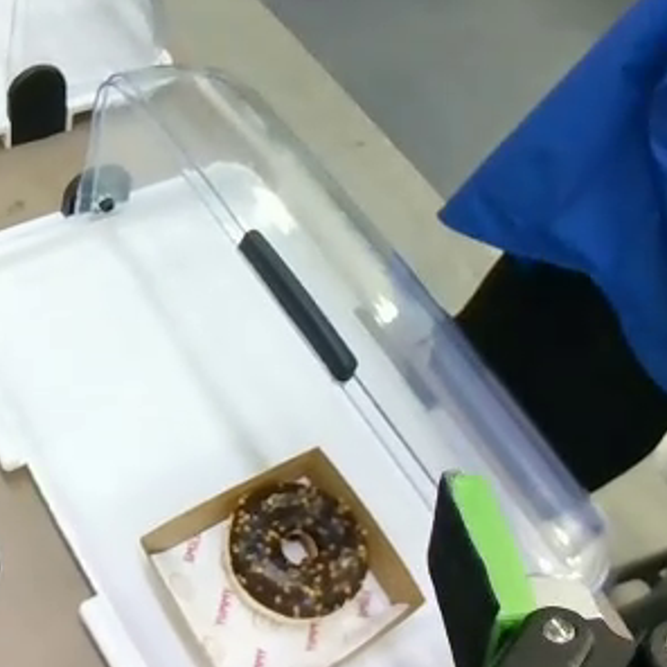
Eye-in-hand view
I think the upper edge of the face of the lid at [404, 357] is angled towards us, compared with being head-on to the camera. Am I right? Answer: no
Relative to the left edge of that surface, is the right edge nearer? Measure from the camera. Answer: no
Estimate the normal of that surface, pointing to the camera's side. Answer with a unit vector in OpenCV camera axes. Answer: (0.47, -0.59, -0.65)
